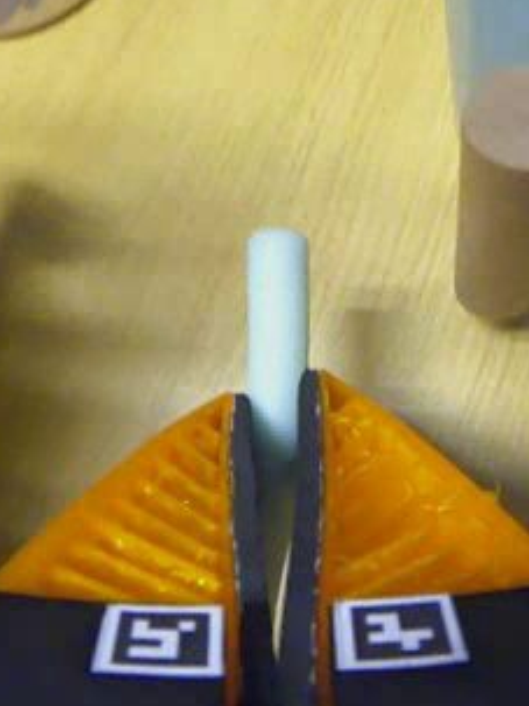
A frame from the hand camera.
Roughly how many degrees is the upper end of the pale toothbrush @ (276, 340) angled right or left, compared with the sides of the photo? 0 deg
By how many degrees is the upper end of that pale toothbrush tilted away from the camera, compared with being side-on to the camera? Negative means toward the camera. 10
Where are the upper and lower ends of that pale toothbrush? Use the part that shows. (277, 227) and (276, 453)
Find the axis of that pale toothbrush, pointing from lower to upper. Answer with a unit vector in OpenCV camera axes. [0.01, -0.99, 0.16]
